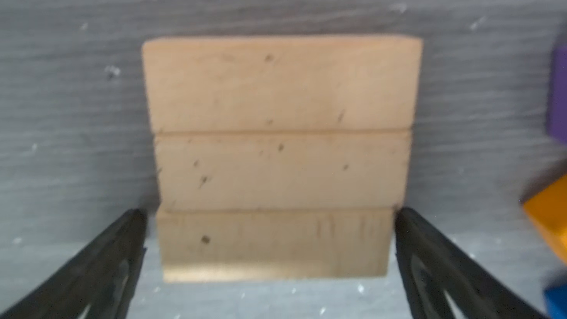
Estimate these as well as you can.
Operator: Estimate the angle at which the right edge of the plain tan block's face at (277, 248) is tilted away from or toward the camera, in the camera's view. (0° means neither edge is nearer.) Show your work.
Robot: Normal (right, down, forward): x=0.07, y=0.50, z=-0.86
Result: away by 4 degrees
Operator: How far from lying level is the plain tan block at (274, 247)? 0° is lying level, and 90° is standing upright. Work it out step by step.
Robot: Ends: right (400, 244); left (151, 250)
Axis, left to right (right, down, forward): x=1.00, y=-0.03, z=0.06
Up: x=0.07, y=0.51, z=-0.86
Result: 0 degrees
